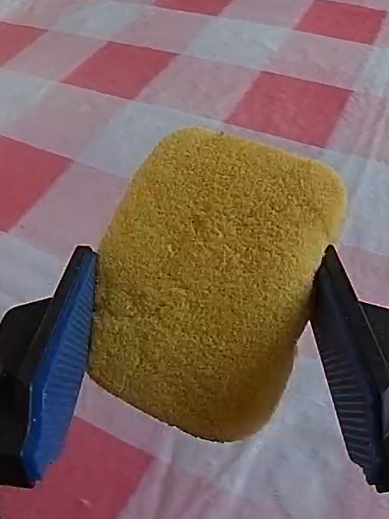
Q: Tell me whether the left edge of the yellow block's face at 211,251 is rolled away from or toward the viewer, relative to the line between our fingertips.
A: Away from the viewer.
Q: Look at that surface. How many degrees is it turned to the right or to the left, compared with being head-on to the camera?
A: 8 degrees to the left.
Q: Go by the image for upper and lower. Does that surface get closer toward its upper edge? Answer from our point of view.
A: No.
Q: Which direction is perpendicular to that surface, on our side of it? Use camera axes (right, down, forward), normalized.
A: (-0.15, -0.38, -0.91)
